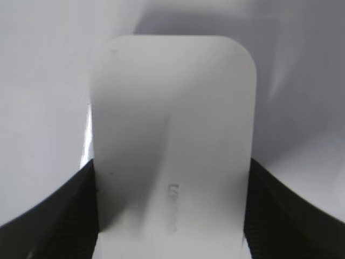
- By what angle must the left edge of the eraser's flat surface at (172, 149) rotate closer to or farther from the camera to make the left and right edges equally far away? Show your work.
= Normal (right, down, forward): [-0.01, 0.27, -0.96]
Result: turn it 1 degree closer to the camera
